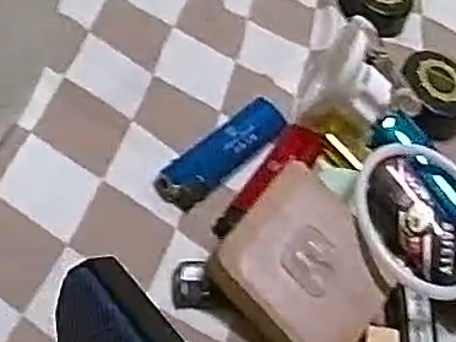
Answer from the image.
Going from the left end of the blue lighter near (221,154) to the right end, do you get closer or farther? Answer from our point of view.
farther
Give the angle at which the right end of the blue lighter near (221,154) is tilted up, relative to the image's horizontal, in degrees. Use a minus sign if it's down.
37
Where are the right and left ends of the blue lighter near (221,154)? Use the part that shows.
(279,108) and (161,199)
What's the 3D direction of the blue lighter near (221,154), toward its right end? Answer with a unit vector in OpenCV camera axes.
x=0.63, y=-0.45, z=0.63
